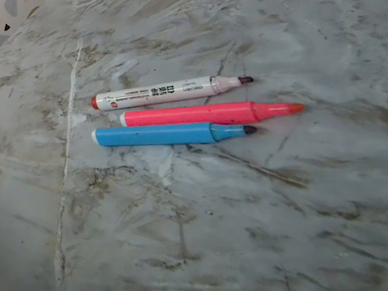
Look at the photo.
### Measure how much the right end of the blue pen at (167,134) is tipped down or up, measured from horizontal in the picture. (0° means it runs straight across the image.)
3 deg up

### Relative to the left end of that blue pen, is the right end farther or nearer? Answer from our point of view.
nearer

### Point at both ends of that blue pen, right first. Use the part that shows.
(257,130) and (92,138)

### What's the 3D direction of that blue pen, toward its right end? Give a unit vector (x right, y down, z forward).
[0.93, -0.12, -0.35]

